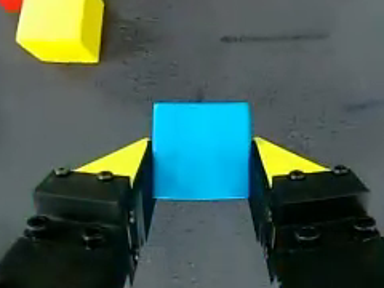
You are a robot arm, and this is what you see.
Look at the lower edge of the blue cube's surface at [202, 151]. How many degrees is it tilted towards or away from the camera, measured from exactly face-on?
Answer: Towards the camera by 2 degrees.
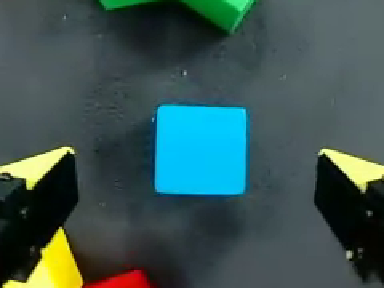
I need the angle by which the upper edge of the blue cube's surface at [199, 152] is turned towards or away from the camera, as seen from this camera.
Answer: Towards the camera by 4 degrees.
